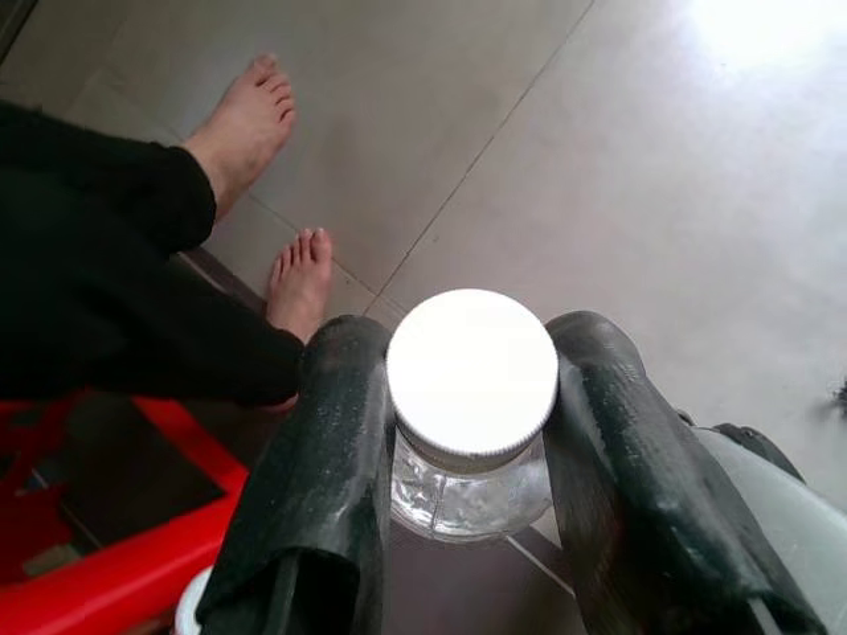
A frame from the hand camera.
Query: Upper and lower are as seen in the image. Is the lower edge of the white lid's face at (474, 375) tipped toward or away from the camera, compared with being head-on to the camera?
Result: toward the camera
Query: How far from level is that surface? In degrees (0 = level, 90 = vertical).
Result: 29 degrees
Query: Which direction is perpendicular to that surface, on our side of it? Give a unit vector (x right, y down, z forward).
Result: [-0.05, -0.50, -0.86]
